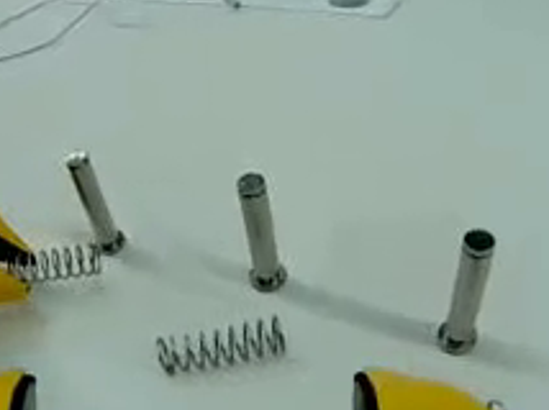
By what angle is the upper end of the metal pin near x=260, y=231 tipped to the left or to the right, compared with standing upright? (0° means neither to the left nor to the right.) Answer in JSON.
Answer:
{"direction": "none", "degrees": 0}
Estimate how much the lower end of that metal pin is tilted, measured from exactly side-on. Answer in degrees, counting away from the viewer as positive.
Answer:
44
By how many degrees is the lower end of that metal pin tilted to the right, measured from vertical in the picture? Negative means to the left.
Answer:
10
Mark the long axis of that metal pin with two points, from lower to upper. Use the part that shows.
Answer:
x=270, y=290 and x=249, y=172
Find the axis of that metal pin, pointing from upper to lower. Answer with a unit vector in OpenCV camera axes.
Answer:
(0.11, 0.74, 0.66)
